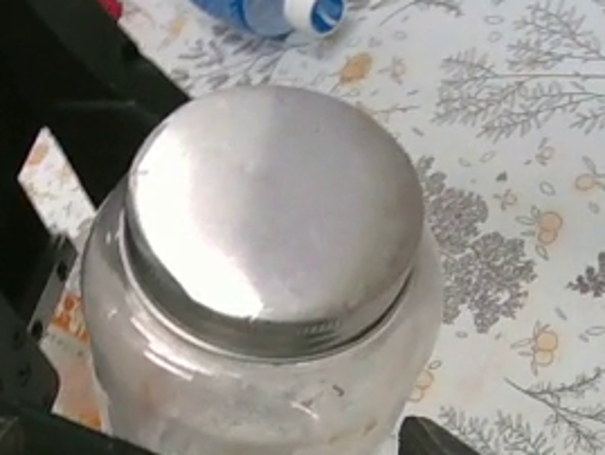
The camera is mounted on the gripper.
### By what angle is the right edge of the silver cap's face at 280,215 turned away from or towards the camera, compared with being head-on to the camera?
Away from the camera by 4 degrees

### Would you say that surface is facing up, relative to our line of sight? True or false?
True

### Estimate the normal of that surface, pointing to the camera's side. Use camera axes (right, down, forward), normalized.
[0.08, -0.57, -0.81]

